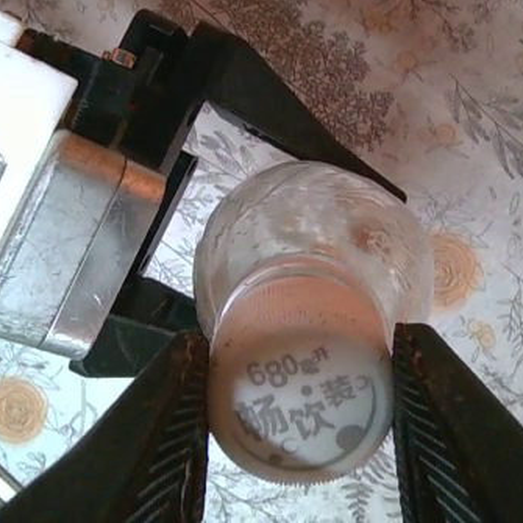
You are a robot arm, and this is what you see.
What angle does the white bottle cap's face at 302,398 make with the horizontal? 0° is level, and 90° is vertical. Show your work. Normal (right, down, forward): x=-0.02, y=0.13, z=-0.99
Up: x=-0.11, y=0.16, z=-0.98
Result: 5 degrees
